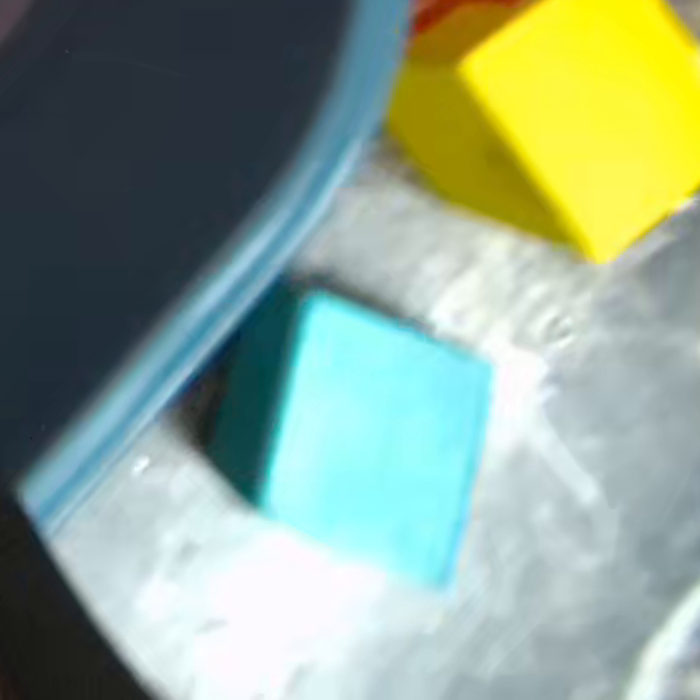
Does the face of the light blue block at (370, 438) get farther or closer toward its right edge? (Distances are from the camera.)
Farther.
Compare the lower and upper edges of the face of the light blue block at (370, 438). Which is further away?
The lower edge.
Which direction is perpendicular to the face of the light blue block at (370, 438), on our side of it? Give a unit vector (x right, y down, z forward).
[0.51, 0.28, -0.81]
